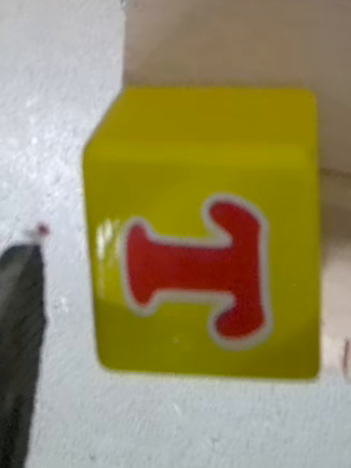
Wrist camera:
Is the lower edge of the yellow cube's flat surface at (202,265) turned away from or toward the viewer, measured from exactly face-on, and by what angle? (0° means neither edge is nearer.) away by 33 degrees
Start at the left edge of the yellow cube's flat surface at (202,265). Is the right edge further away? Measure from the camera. no
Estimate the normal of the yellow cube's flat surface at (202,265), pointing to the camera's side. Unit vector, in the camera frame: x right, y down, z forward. (-0.16, 0.51, -0.84)
